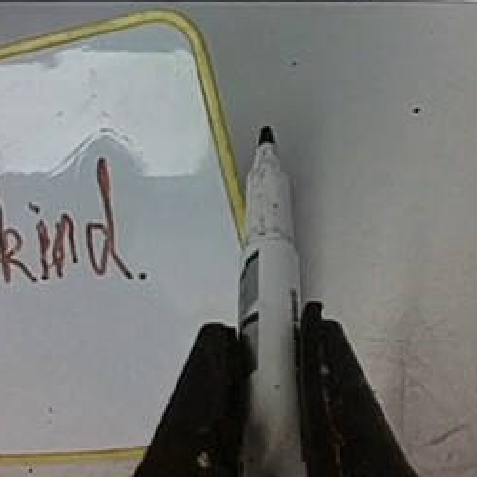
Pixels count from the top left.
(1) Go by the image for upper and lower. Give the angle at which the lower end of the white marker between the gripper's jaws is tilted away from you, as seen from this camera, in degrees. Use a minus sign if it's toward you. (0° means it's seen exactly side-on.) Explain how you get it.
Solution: Ends: lower (273, 476); upper (268, 128)
Axis, upper to lower (right, down, forward): (-0.03, 0.59, -0.81)
Result: -53
